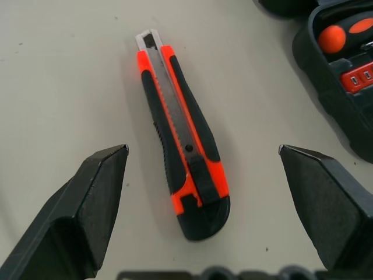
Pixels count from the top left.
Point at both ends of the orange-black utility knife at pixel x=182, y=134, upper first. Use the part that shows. x=149, y=29 and x=213, y=236
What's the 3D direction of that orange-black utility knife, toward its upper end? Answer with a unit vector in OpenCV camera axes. x=-0.29, y=-0.92, z=0.26
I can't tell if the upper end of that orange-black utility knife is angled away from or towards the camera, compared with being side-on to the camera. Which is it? Away
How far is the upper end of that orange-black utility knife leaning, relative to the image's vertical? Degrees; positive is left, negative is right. 17
